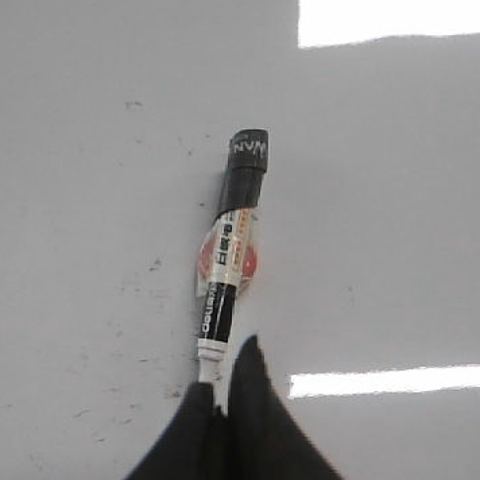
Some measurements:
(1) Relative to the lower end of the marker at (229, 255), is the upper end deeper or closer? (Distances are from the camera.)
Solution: deeper
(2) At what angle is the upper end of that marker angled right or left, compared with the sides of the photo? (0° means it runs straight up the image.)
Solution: 11° right
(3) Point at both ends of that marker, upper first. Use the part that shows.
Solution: (252, 128) and (205, 381)
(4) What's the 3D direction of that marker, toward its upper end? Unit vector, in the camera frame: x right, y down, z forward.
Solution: x=0.18, y=-0.97, z=0.18
